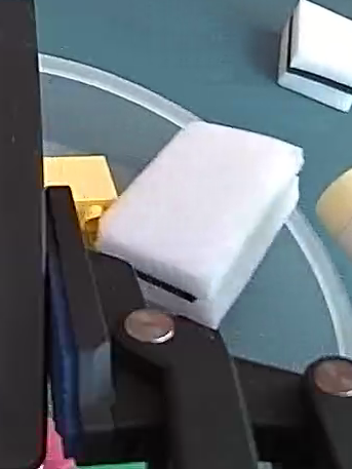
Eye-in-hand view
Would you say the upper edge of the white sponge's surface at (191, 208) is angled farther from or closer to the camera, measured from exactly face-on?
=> Farther
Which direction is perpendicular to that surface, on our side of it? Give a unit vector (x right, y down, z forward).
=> [-0.12, -0.56, -0.82]
